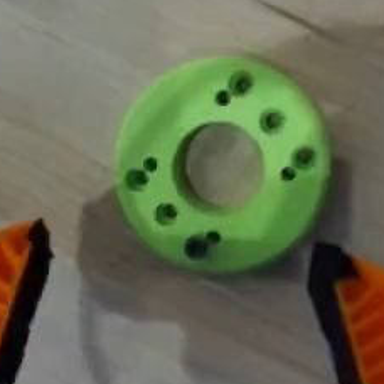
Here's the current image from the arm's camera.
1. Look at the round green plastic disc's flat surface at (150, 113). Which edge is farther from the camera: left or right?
left
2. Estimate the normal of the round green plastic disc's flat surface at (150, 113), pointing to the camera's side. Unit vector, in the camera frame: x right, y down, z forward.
(-0.18, 0.14, -0.97)
